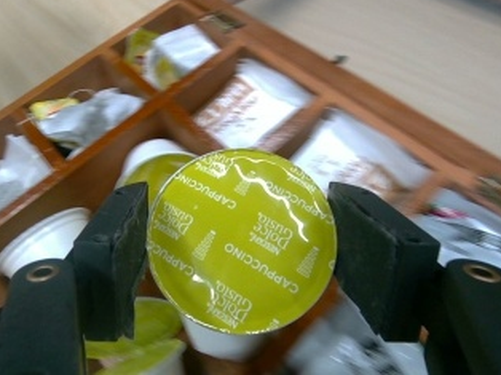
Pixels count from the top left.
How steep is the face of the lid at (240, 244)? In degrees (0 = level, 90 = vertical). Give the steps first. Normal (right, down, forward): x=0.04, y=-0.19, z=-0.98
Up: x=-0.02, y=-0.46, z=-0.89
Result: 17°.
